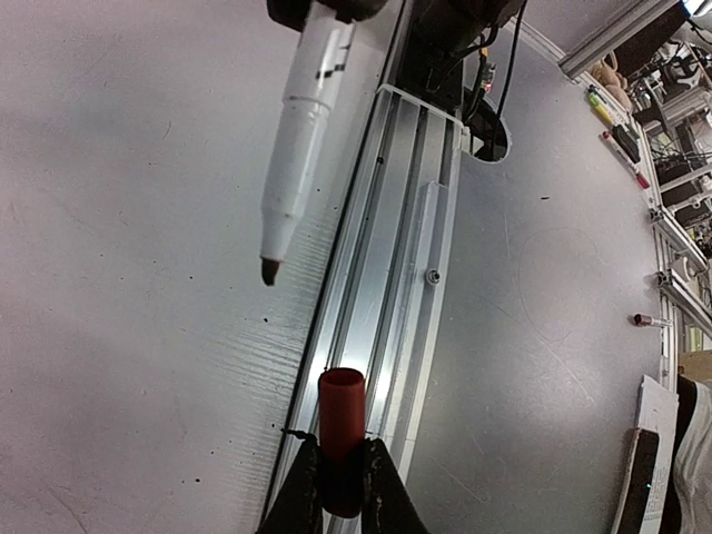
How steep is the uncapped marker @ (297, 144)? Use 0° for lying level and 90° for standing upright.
27°

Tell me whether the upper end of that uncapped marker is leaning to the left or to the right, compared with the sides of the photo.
right

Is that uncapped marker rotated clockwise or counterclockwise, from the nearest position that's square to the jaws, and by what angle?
14° CW

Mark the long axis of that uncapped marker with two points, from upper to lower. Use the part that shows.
(335, 5) and (266, 284)

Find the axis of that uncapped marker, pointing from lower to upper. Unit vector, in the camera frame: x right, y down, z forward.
x=0.23, y=-0.96, z=-0.13

